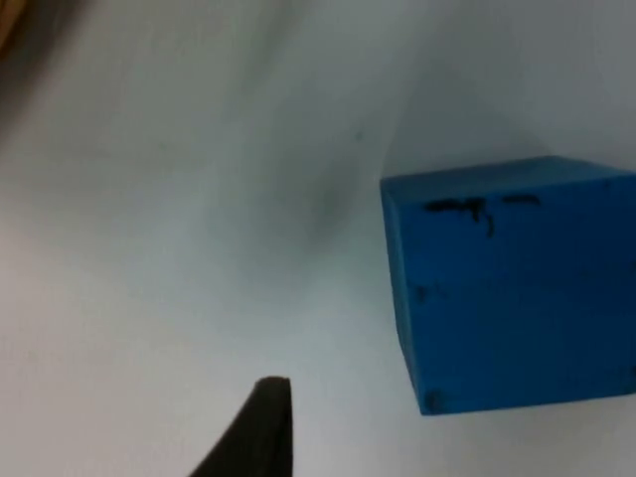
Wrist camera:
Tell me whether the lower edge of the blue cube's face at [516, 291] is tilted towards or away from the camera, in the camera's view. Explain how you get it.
Normal (right, down, forward): [-0.05, 0.16, -0.99]
Result: away from the camera
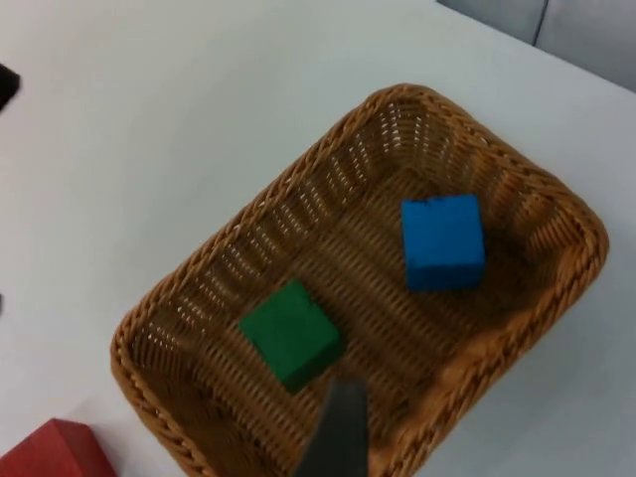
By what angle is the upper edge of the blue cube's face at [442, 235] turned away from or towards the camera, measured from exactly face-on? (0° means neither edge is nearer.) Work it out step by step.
Normal (right, down, forward): [-0.14, -0.38, -0.91]
Result: away from the camera by 23°
